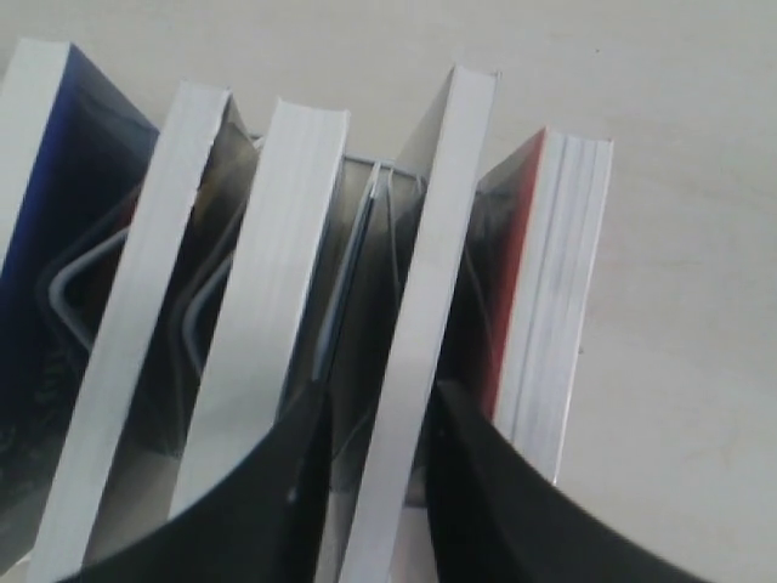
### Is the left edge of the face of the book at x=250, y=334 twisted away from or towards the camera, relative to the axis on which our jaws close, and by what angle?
towards the camera by 1°

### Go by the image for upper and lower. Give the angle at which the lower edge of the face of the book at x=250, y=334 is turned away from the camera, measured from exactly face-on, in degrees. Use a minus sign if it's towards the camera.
0

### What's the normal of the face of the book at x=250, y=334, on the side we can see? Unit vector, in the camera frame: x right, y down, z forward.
x=0.04, y=-0.07, z=-1.00

